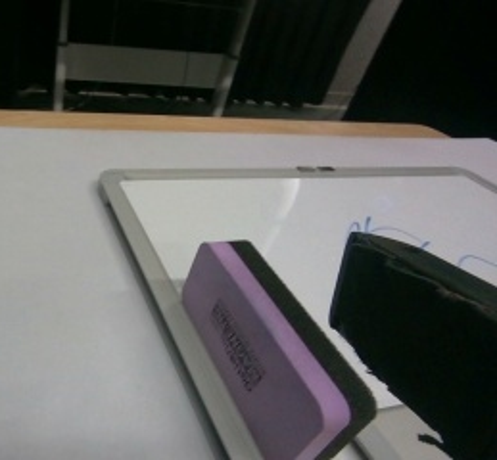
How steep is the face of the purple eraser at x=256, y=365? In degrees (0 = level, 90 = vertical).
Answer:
84°.
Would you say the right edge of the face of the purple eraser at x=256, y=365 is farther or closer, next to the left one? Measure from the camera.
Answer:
Closer.
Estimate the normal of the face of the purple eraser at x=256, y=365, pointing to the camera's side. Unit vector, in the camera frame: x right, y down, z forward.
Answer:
[-0.78, -0.01, -0.63]
